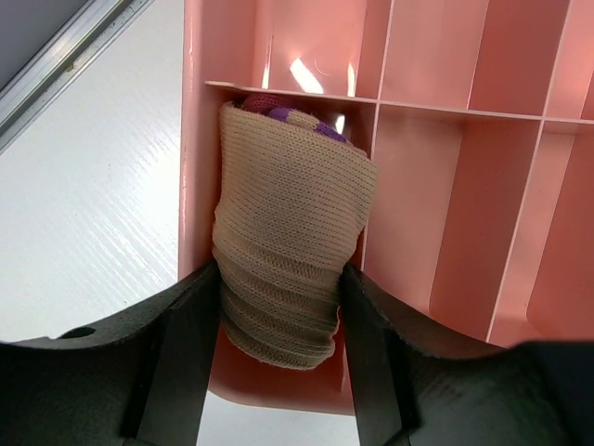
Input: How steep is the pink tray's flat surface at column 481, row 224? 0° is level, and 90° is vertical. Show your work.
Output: Normal (right, down, forward): x=-1.00, y=-0.08, z=-0.05
Up: x=-0.05, y=0.24, z=-0.97
Result: 86°
